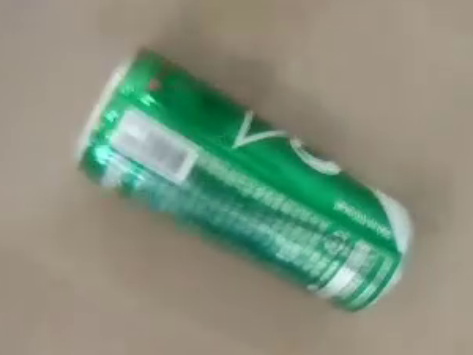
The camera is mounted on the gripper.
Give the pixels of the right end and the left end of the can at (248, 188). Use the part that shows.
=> (401, 274) and (98, 98)
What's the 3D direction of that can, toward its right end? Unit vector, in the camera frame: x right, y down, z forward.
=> (0.85, 0.49, 0.17)
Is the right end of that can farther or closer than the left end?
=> farther
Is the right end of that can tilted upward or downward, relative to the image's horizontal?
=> down
